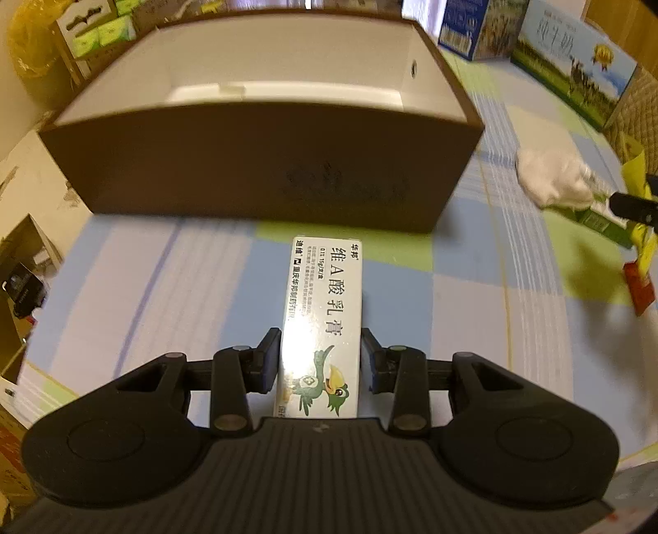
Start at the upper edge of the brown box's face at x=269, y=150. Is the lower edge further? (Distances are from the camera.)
Yes

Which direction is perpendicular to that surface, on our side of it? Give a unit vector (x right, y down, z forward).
[-0.06, 0.88, -0.46]

